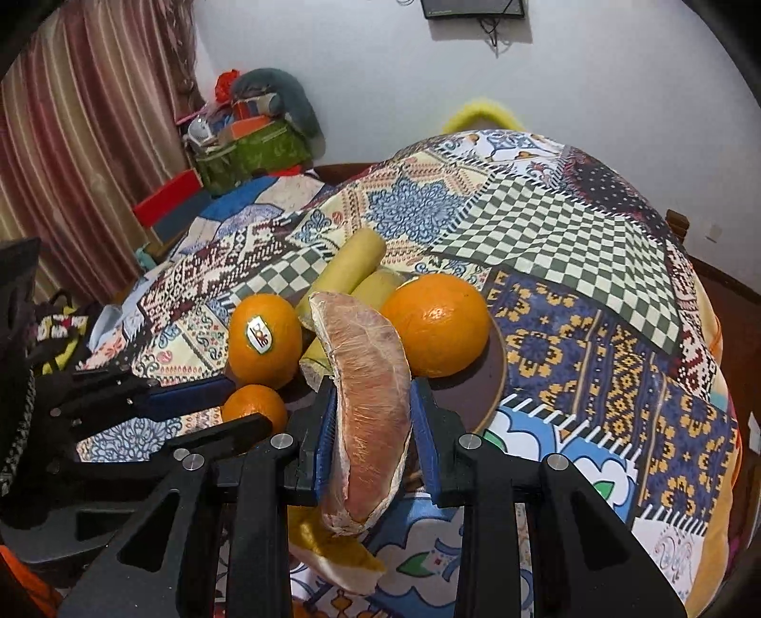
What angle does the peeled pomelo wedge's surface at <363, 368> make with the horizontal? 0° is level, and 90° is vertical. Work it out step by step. Normal (right, down, forward): (0.43, -0.59, -0.68)
Up: (-0.11, -0.71, -0.70)
Result: 32 deg
